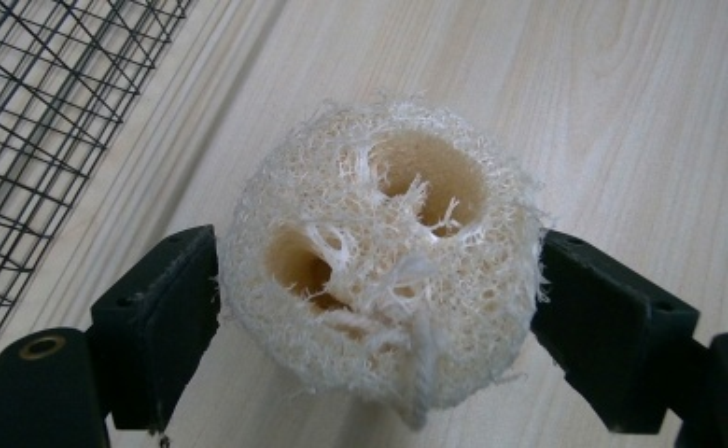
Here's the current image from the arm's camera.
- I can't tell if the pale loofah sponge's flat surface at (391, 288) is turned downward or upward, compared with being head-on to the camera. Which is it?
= Upward
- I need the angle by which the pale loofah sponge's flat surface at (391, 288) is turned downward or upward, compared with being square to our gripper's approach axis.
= 42° upward
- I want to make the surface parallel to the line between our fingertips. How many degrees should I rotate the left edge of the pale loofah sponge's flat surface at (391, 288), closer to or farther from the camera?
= Turn it 6° closer to the camera
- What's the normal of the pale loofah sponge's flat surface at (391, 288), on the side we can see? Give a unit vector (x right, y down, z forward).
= (-0.03, -0.42, -0.91)
